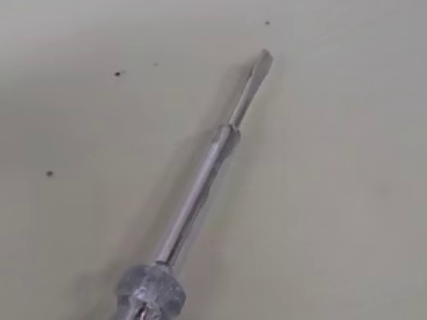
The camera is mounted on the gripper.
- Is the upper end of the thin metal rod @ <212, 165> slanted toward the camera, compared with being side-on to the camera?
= Nope.
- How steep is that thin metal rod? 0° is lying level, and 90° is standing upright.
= 2 degrees.
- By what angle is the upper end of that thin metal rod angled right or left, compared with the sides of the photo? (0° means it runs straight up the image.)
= 26 degrees right.
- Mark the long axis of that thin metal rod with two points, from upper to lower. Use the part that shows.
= <267, 51> and <163, 266>
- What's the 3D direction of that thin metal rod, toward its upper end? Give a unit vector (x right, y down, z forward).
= (0.36, -0.74, 0.58)
